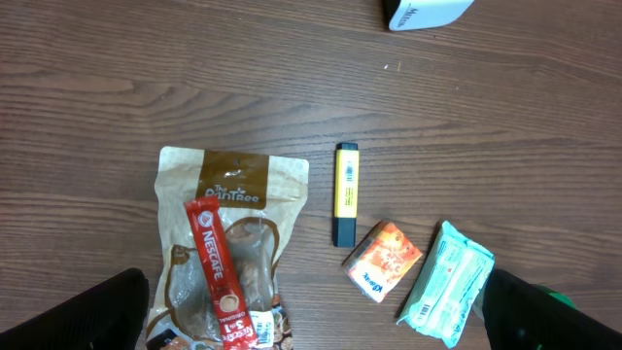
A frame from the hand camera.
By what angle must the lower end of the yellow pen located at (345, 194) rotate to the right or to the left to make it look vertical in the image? Turn it 2° right
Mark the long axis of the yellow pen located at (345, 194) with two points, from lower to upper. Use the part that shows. (343, 247) and (347, 142)
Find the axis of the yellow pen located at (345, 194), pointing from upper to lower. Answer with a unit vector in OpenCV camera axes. [-0.04, 1.00, -0.02]
